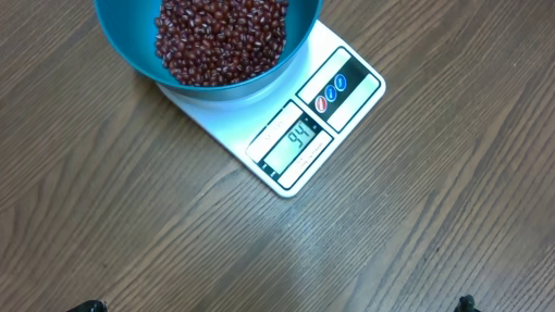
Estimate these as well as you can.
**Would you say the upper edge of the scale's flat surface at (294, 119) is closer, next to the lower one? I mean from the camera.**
no

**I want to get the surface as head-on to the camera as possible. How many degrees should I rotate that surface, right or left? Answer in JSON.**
{"turn": "left", "degrees": 8}

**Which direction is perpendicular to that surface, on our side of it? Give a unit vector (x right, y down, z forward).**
[0.09, -0.16, -0.98]

